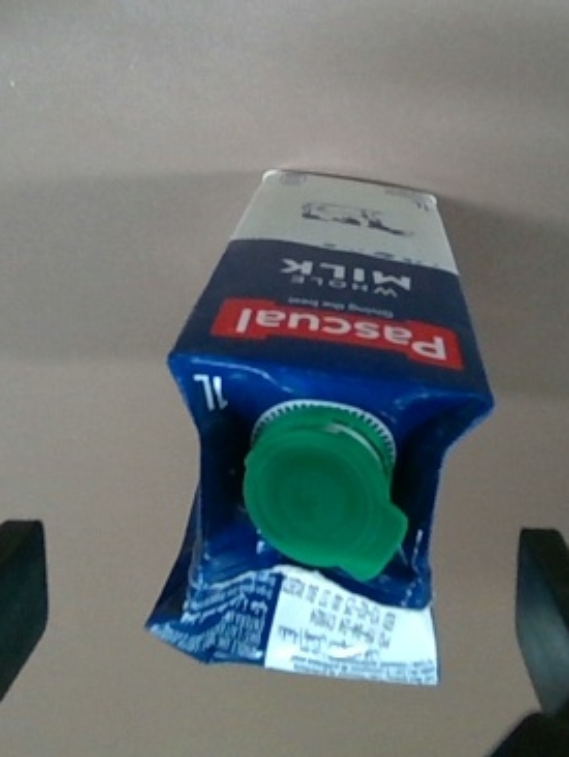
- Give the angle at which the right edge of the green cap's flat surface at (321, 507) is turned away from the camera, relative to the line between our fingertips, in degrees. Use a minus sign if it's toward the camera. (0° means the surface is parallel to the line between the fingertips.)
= -5
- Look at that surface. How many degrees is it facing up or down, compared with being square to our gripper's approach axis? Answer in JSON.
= {"direction": "down", "degrees": 3}
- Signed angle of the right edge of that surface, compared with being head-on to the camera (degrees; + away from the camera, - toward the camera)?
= -7
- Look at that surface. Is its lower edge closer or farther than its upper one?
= farther
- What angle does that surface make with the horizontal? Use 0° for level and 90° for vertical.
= 11 deg
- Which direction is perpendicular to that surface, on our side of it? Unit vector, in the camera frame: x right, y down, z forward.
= [-0.15, 0.28, -0.95]
